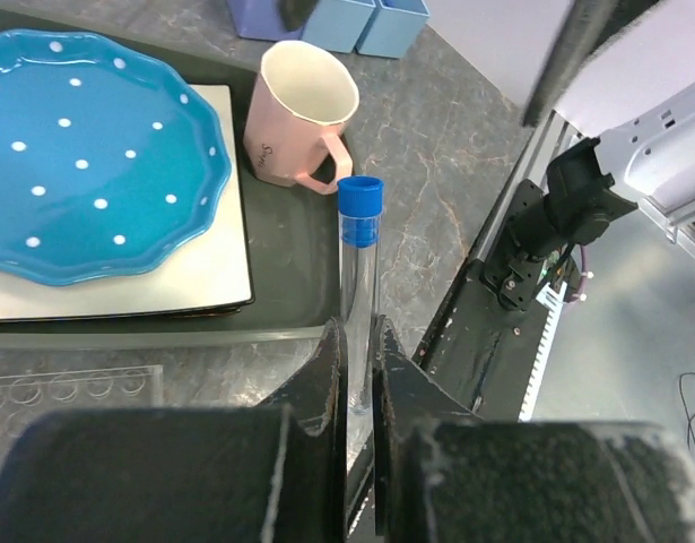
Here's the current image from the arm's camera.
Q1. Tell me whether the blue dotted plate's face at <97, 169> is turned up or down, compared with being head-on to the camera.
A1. Up.

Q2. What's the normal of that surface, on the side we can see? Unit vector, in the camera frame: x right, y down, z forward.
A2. (0.34, -0.35, -0.87)

